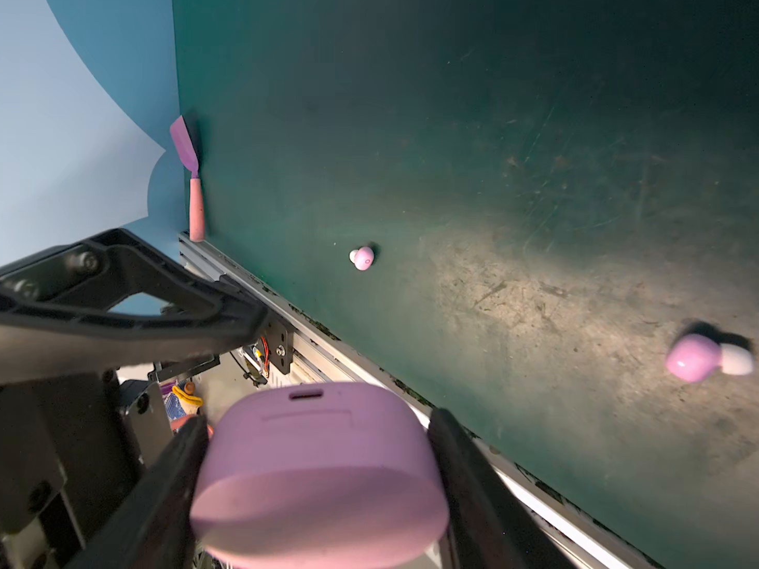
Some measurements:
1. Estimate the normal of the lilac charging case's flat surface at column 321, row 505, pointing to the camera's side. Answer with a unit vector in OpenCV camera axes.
[0.18, 0.51, -0.84]
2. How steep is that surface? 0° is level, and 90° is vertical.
52°
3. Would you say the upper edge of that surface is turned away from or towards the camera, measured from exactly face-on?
towards the camera
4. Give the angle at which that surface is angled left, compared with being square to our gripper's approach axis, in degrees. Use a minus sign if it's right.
1
